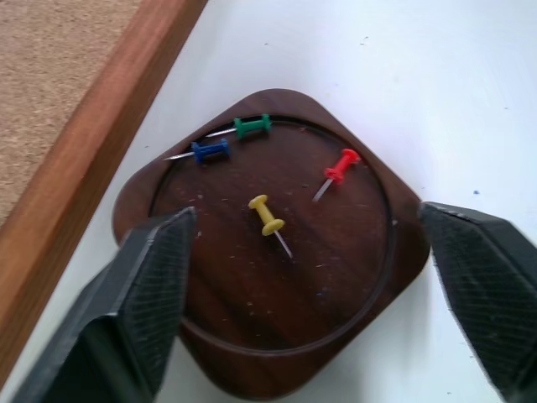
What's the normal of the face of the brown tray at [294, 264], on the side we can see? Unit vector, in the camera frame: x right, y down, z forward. [-0.01, -0.37, -0.93]
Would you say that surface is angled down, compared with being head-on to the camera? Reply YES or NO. NO
